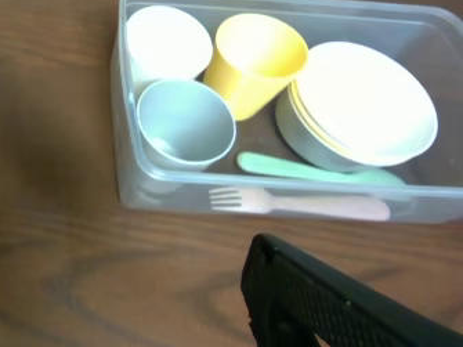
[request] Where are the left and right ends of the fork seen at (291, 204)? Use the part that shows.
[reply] (209, 198) and (390, 210)
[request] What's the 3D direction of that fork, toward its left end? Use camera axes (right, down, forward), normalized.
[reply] (-0.89, -0.04, -0.45)
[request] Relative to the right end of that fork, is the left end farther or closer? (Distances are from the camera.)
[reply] Closer
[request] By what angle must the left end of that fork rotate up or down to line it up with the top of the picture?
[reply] Turn it 4 deg down
